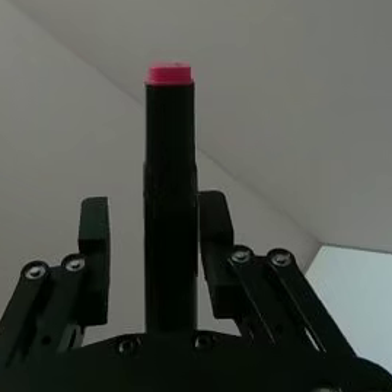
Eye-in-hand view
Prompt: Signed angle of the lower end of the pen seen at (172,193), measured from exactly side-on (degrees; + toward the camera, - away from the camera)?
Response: -12

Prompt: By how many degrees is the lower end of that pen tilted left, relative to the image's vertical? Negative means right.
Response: -2

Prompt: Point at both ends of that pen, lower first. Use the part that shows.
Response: (177,333) and (167,66)

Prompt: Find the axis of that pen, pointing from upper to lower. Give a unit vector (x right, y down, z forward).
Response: (0.03, 0.98, 0.20)

